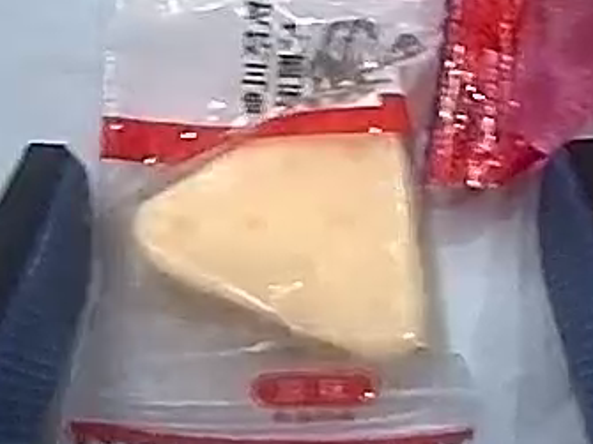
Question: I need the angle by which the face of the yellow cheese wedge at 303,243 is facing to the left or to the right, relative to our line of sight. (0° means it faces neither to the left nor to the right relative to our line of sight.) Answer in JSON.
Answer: {"direction": "left", "degrees": 3}

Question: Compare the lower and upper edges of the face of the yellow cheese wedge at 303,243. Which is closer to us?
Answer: The lower edge

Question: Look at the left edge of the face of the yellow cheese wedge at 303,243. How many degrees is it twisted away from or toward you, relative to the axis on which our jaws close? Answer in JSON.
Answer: {"direction": "away", "degrees": 3}

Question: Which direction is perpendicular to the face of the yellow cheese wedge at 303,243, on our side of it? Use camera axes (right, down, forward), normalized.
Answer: x=-0.05, y=-0.30, z=-0.95

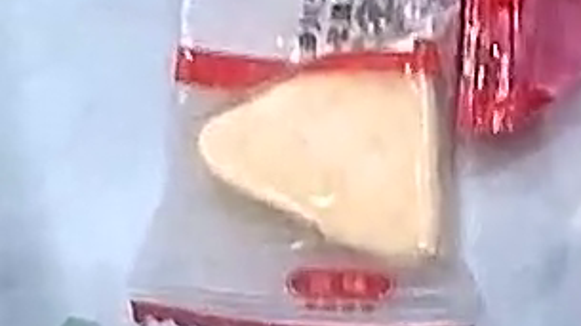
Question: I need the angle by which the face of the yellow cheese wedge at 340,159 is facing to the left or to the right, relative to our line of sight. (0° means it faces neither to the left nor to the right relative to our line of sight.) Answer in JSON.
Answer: {"direction": "left", "degrees": 3}

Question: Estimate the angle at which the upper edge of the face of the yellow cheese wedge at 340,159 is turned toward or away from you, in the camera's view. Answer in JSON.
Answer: {"direction": "away", "degrees": 17}

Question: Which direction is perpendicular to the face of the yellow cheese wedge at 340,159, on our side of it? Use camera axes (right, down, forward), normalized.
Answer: x=-0.09, y=-0.30, z=-0.95

